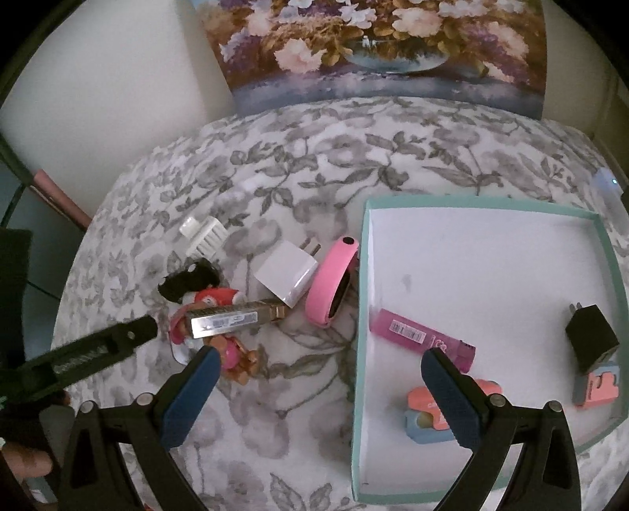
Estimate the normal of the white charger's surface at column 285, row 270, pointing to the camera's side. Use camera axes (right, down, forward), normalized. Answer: x=-0.21, y=-0.47, z=-0.86
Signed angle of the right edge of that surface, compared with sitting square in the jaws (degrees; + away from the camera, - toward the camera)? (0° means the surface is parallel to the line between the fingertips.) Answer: -11
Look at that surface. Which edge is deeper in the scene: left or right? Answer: Left
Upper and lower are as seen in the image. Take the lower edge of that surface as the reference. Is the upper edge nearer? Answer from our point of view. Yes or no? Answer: No
